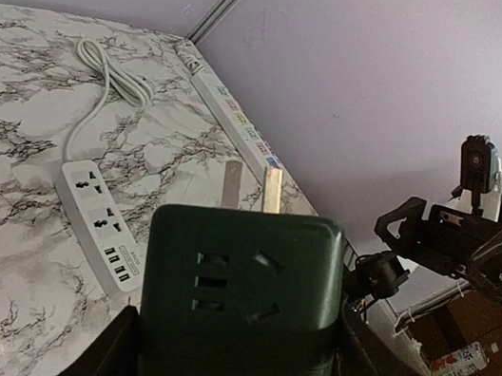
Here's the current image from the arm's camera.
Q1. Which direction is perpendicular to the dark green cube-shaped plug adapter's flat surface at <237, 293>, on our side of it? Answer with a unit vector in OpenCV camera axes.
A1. (-0.03, -0.19, -0.98)

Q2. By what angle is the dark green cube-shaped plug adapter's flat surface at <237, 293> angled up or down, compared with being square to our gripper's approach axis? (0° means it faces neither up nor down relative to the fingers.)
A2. Up by 42°.

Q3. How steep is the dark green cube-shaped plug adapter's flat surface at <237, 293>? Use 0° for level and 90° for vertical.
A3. 55°.

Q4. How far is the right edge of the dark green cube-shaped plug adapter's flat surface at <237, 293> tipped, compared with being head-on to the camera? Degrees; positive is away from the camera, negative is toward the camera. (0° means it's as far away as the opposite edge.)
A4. -4

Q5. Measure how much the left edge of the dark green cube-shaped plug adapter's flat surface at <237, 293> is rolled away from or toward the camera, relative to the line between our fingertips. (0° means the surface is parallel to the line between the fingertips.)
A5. Away from the camera by 4°.

